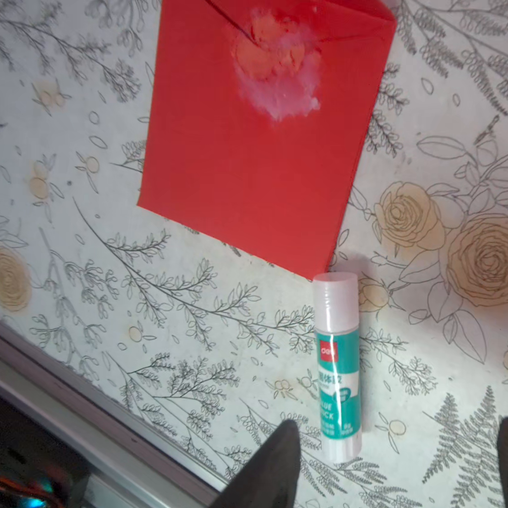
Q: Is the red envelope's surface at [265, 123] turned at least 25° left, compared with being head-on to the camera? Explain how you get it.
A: Normal (right, down, forward): [-0.58, 0.14, -0.80]
Result: yes
